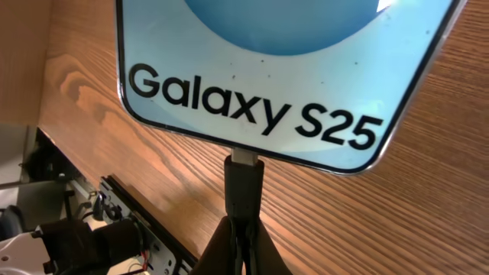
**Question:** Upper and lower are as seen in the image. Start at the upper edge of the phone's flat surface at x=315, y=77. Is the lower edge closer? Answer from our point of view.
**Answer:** No

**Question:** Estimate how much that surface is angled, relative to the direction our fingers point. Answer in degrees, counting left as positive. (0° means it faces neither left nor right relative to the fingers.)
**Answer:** 13

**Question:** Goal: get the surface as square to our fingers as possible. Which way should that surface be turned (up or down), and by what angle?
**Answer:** 0°

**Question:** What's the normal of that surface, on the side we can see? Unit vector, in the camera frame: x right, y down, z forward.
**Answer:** x=-0.22, y=0.41, z=-0.89

